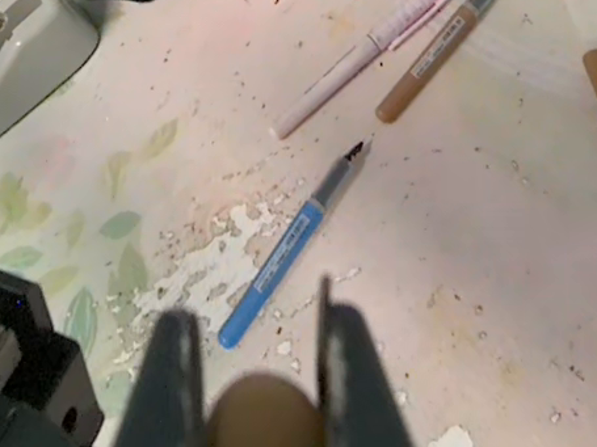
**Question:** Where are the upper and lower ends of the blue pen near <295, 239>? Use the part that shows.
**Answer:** <363, 139> and <222, 346>

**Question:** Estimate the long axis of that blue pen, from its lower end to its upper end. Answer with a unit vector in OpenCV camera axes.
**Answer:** [0.62, -0.78, 0.10]

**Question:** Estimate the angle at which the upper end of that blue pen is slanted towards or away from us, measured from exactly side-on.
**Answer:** Away by 5°

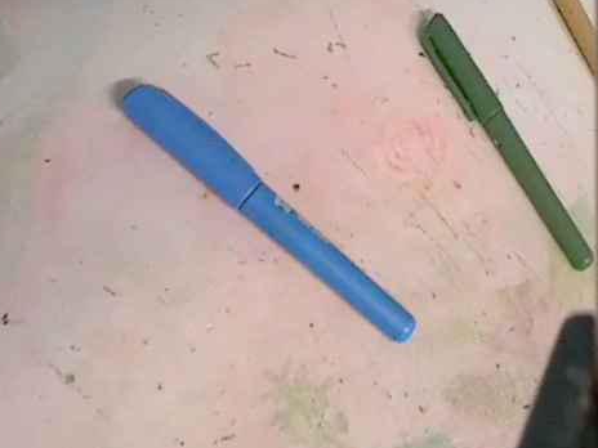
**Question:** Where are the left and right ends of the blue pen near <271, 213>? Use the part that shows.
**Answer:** <129, 85> and <409, 337>

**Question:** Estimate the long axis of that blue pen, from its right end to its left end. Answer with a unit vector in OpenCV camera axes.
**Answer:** [-0.76, -0.65, 0.02]

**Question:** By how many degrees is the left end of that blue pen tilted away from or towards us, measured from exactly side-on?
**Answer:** Away by 3°

